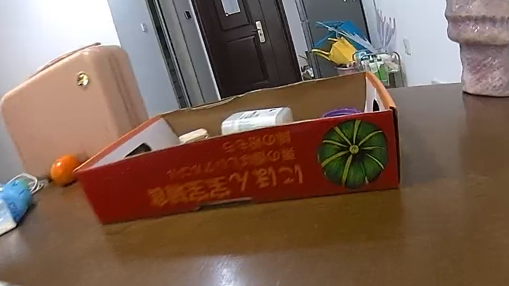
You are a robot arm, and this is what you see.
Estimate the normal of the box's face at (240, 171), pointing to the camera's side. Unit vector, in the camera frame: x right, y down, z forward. [-0.20, 0.37, -0.90]
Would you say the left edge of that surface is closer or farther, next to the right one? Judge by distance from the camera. Farther.
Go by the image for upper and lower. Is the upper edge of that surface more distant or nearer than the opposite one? Nearer.
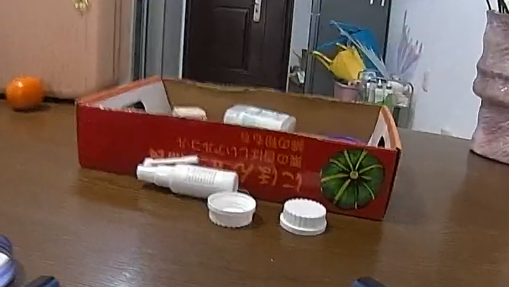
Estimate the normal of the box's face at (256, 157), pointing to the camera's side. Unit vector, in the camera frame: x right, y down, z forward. [-0.21, 0.28, -0.94]
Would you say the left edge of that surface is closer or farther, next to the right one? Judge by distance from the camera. Farther.
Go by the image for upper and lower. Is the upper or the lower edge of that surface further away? The lower edge.
